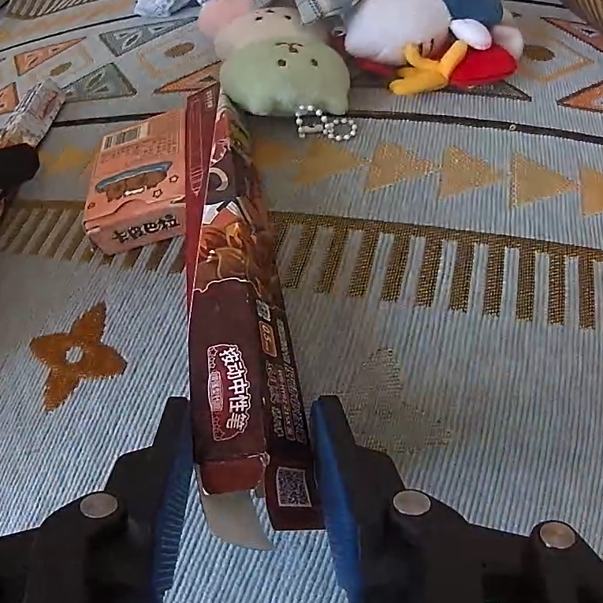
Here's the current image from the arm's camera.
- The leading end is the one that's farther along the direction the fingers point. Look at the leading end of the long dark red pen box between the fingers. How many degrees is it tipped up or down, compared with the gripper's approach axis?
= up by 38°
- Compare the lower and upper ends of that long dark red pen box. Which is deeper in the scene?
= upper
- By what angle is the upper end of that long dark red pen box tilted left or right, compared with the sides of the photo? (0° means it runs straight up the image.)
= left by 6°
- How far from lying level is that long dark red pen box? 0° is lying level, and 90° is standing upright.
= 3°
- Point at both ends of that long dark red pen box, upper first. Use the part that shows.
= (217, 85) and (261, 536)
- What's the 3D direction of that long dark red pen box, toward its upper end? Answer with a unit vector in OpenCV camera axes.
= [-0.16, -0.81, 0.57]
